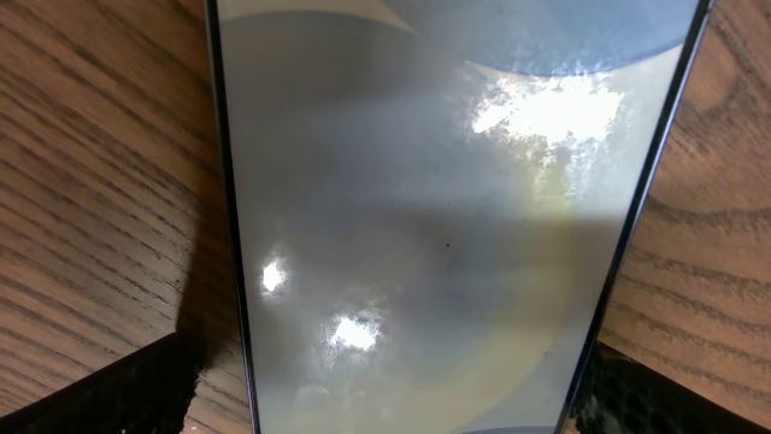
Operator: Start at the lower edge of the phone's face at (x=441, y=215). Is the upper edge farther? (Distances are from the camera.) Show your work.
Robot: Normal (right, down, forward): (-0.02, 0.38, -0.93)
Result: Nope.
